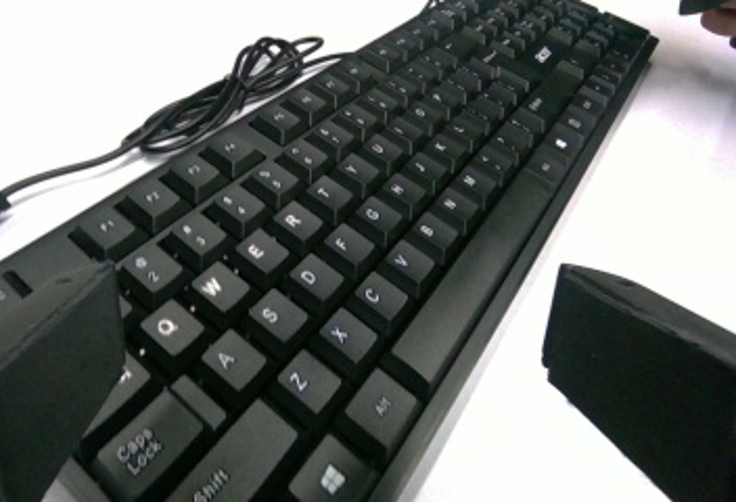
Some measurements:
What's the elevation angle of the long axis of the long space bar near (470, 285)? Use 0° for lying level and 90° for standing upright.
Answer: 0°.
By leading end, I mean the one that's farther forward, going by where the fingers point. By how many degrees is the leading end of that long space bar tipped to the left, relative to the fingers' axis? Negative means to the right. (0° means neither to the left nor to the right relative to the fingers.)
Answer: -41
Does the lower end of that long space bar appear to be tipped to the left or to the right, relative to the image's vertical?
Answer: To the left.
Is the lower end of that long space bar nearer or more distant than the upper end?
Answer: Nearer.
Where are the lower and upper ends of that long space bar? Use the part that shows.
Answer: (403, 386) and (540, 176)
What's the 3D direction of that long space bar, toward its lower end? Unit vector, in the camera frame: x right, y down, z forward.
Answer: [-0.52, 0.56, -0.65]
